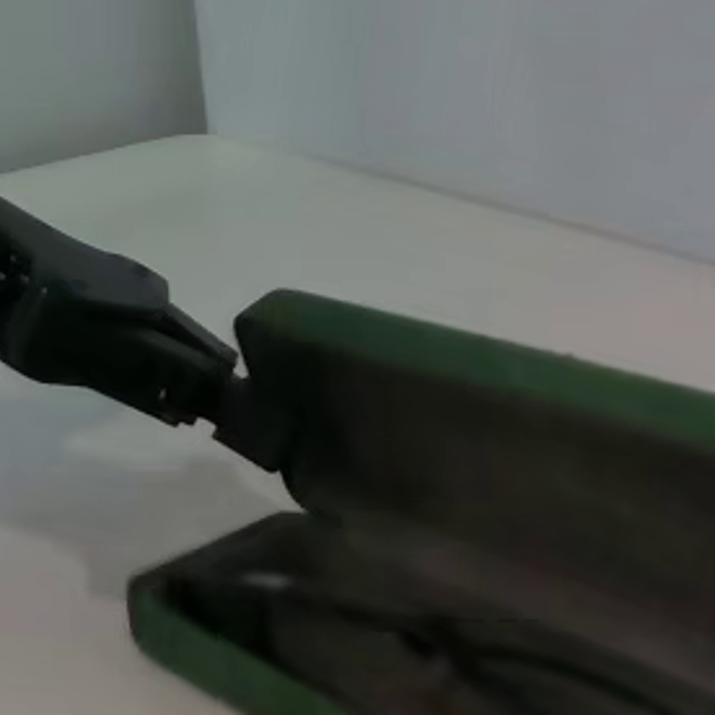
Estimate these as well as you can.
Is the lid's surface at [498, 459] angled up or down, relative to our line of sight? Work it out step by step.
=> Normal (right, down, forward): (-0.63, 0.44, -0.65)
Result: Down.
